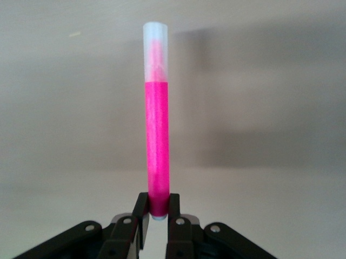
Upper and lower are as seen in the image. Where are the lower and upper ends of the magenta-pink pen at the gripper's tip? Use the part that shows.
(160, 219) and (155, 22)
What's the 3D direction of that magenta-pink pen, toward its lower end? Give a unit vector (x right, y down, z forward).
(0.01, 0.99, 0.16)
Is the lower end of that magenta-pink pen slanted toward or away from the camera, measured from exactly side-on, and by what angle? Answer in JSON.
{"direction": "away", "degrees": 9}
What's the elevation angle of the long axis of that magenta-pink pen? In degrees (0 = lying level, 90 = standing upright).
17°
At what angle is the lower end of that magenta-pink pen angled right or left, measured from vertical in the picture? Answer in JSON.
{"direction": "right", "degrees": 2}
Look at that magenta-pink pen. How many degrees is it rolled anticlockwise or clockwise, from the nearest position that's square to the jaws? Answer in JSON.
{"direction": "none", "degrees": 0}
